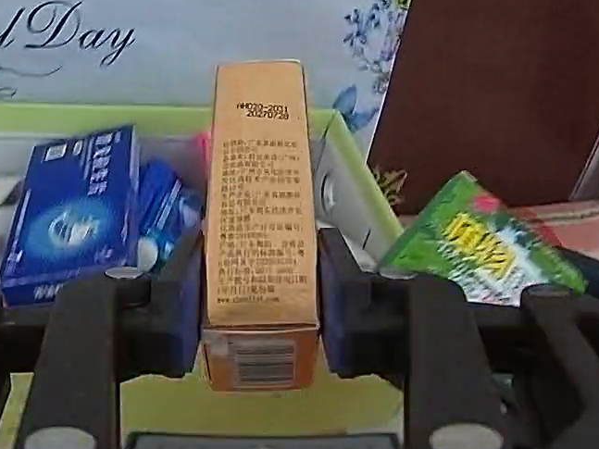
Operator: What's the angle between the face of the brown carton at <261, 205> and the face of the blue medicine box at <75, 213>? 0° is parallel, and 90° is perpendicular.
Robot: 20°
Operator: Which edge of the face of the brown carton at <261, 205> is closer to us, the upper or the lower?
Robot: lower
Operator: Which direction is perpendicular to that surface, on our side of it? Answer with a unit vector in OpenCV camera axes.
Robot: x=0.02, y=-0.52, z=-0.86
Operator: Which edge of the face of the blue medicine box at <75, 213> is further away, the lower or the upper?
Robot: upper
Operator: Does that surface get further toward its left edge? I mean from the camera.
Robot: yes
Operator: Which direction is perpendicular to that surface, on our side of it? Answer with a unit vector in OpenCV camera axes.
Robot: x=-0.15, y=-0.75, z=-0.65
